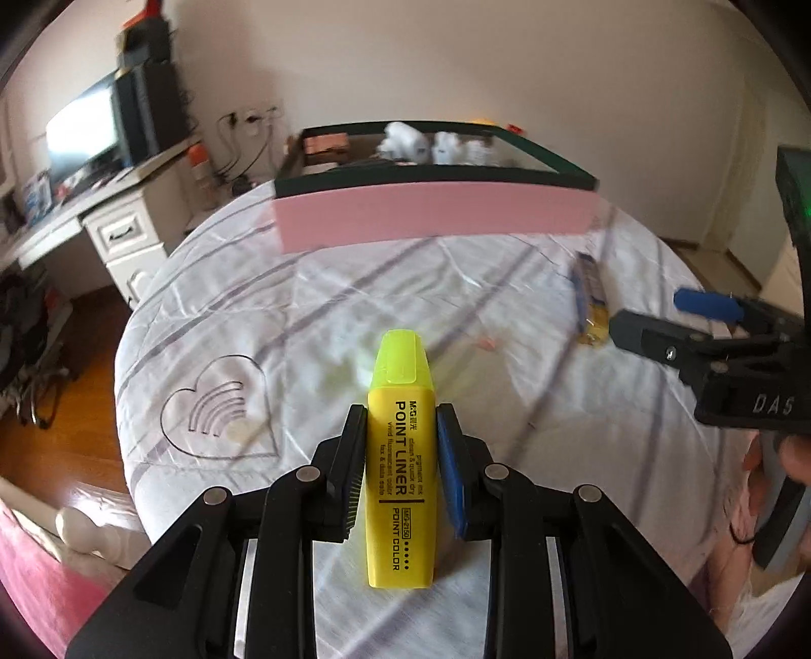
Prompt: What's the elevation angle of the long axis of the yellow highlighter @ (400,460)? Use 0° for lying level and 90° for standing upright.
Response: 10 degrees

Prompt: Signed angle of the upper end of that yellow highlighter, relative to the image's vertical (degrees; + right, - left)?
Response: 0

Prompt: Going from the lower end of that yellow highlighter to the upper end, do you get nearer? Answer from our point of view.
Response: Nope

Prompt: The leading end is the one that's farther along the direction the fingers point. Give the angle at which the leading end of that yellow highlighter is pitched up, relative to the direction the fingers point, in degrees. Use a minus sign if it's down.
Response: 42

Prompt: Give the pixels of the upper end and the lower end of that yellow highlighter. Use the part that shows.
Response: (401,329) and (400,589)

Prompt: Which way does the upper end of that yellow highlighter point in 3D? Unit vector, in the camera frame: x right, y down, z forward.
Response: [-0.01, -0.83, 0.55]

